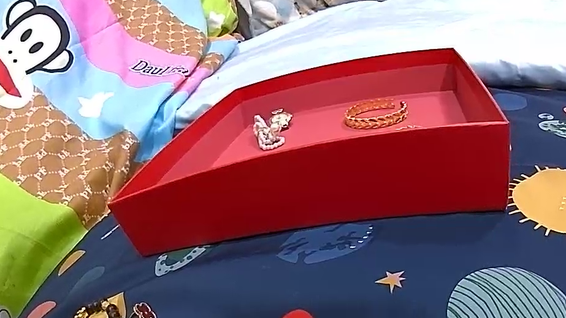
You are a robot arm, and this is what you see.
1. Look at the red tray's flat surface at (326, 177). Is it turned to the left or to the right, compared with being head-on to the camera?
left
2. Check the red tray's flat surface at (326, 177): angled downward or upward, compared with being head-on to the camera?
down
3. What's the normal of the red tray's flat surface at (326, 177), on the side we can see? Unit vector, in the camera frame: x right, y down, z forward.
(-0.25, 0.46, -0.85)
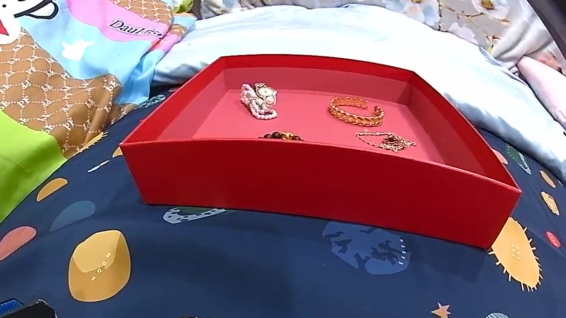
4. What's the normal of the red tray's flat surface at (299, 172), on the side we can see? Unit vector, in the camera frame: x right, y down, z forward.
(-0.11, 0.53, -0.84)
